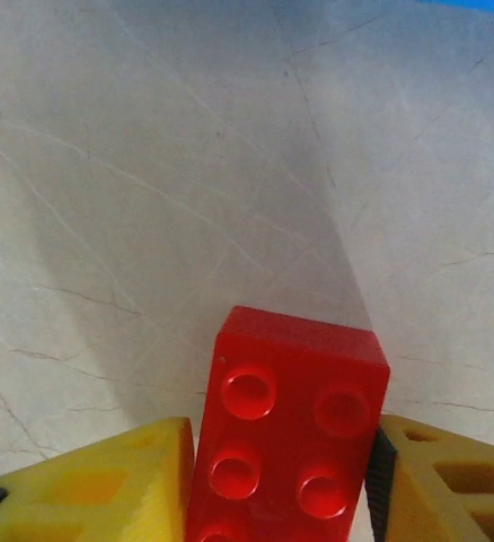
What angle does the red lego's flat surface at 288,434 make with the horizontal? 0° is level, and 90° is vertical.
5 degrees
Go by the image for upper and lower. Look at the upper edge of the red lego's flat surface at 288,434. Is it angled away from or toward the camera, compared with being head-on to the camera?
Toward
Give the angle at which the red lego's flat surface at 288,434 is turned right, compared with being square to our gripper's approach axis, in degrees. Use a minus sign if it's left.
-3
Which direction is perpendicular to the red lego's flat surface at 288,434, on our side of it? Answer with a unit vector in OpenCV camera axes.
(-0.11, 0.11, -0.99)
